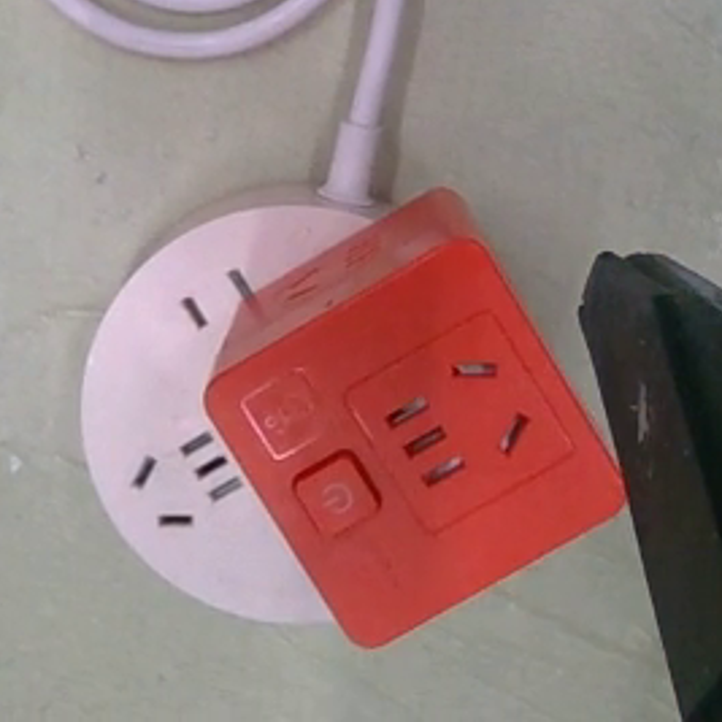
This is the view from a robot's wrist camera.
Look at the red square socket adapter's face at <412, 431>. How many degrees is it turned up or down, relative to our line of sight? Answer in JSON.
{"direction": "down", "degrees": 20}

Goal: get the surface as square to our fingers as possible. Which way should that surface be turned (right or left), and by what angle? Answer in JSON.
{"turn": "right", "degrees": 3}

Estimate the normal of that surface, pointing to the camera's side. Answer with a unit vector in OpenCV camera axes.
x=0.00, y=0.29, z=-0.96

